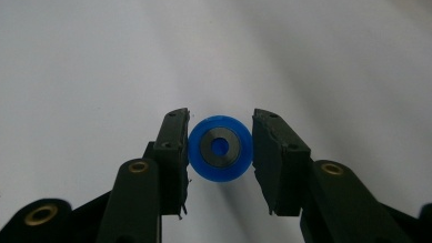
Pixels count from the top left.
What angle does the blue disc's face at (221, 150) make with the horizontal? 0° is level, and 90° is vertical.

16 deg

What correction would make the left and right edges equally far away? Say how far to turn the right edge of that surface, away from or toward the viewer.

turn it 3 deg toward the viewer

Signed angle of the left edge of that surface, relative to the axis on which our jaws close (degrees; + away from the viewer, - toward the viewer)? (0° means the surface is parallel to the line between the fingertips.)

4

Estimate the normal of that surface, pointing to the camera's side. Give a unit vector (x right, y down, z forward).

(0.02, -0.07, -1.00)

